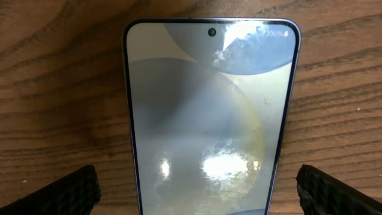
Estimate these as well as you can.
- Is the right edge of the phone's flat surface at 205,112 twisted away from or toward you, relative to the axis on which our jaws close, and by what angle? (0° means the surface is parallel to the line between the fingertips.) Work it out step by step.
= Normal (right, down, forward): (0.00, 0.33, -0.94)
Line between the fingertips: (1.00, 0.01, 0.00)
Result: 0°
